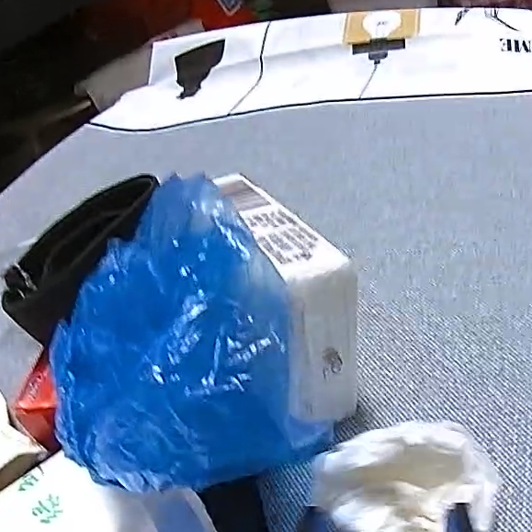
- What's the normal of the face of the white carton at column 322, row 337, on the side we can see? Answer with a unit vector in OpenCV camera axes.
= (0.62, 0.27, -0.74)
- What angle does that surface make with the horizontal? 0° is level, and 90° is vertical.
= 88°
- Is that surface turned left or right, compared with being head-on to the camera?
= right
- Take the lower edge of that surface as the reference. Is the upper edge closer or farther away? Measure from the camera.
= closer
